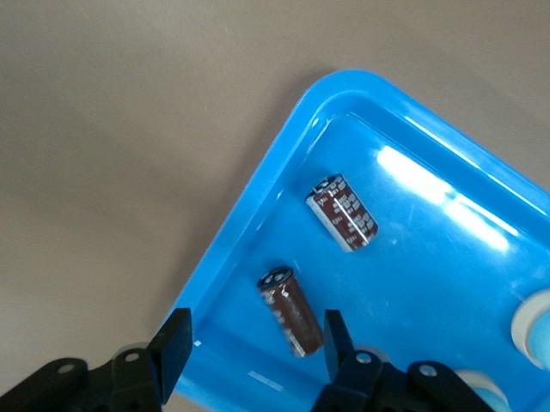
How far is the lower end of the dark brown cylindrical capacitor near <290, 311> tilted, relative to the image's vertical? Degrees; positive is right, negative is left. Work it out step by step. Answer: Ends: lower <313, 352>; upper <269, 272>
Result: 28
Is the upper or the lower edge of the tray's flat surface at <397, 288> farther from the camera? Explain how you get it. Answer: Normal (right, down, forward): x=-0.02, y=0.24, z=-0.97
Result: Lower.
